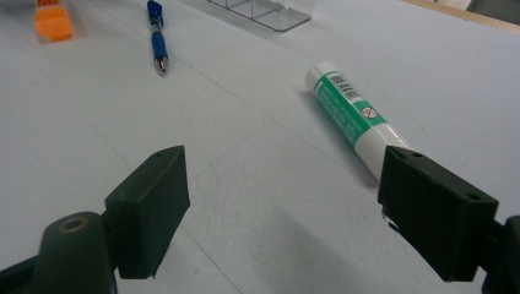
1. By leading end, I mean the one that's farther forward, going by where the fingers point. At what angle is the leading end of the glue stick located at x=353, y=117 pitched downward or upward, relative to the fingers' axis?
up by 33°
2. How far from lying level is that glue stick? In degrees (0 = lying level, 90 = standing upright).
1°
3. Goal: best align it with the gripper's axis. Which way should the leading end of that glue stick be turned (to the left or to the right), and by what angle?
turn it right by 22°
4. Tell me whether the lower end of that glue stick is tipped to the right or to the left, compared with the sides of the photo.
right
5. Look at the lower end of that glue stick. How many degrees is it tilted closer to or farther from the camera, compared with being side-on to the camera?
closer by 34°
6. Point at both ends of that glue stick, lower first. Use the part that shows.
x=396, y=170 and x=313, y=67
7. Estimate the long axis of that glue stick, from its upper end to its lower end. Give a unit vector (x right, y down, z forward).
x=0.32, y=0.73, z=-0.60
